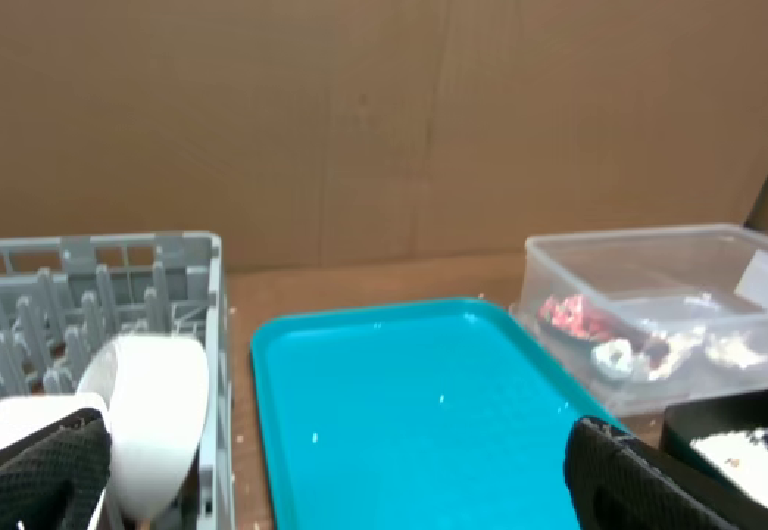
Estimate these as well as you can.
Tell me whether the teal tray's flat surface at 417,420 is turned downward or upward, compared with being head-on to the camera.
Up.
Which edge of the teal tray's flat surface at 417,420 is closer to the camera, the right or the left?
Left.
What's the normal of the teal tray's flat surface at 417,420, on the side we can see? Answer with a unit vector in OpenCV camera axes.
[0.09, -0.89, -0.45]
